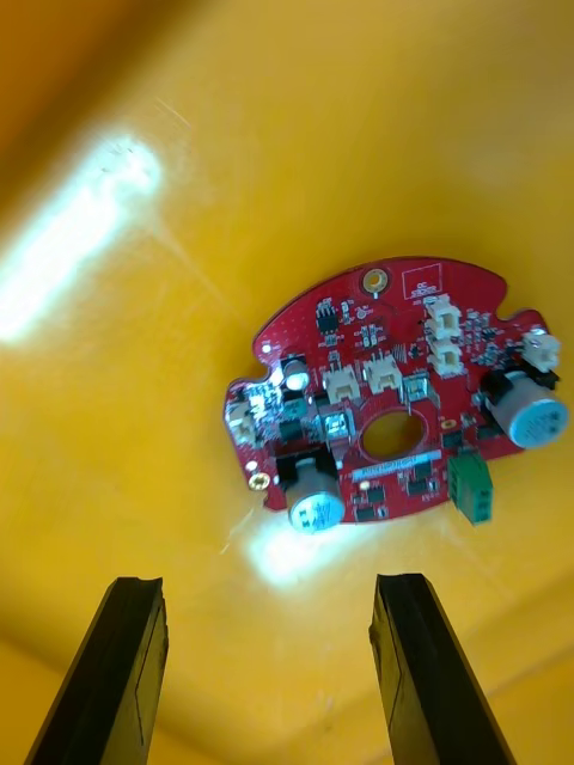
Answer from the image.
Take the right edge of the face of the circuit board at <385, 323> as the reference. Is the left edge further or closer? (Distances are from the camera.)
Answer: closer
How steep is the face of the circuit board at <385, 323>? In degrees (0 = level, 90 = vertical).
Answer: 5°
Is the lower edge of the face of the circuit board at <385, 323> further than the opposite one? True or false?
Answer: true
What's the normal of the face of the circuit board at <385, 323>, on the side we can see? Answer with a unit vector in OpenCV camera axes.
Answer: [0.09, 0.49, -0.87]
